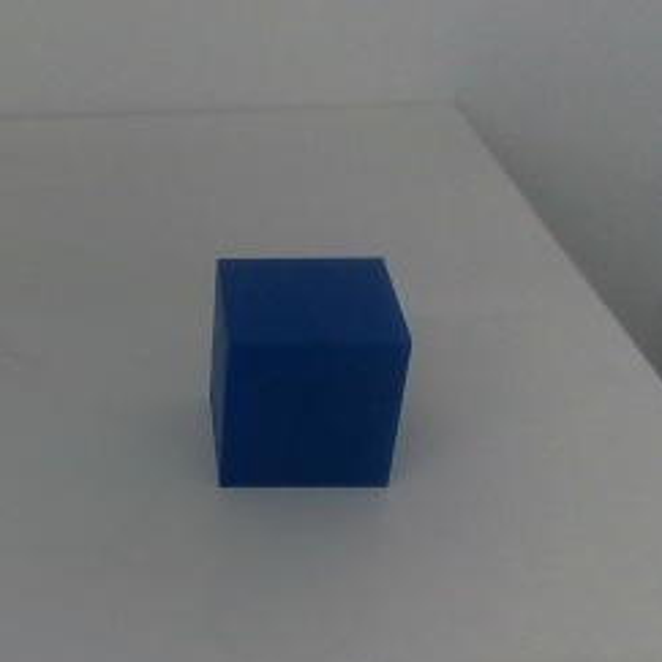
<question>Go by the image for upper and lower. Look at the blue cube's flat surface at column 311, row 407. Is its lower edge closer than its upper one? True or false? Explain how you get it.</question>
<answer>Normal (right, down, forward): [0.16, 0.50, -0.85]
Result: False.</answer>
